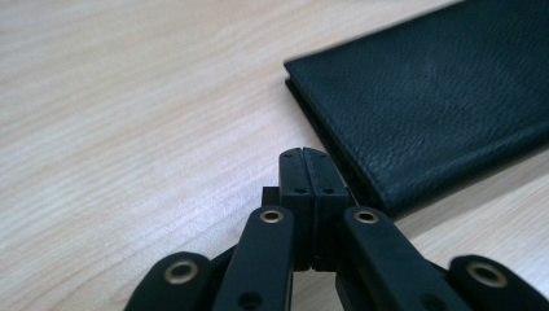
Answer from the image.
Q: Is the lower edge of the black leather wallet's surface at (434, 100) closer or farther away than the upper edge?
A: closer
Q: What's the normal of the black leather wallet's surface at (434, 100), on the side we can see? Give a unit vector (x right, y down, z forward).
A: (-0.09, -0.52, -0.85)
